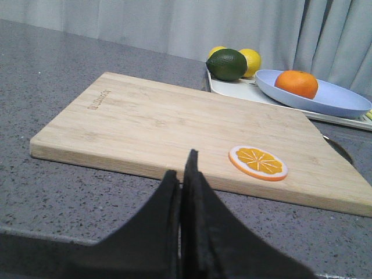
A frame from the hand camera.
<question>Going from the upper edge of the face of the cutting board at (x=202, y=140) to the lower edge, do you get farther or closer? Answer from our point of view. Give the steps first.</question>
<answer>Normal (right, down, forward): x=0.20, y=-0.87, z=-0.46
Result: Closer.</answer>
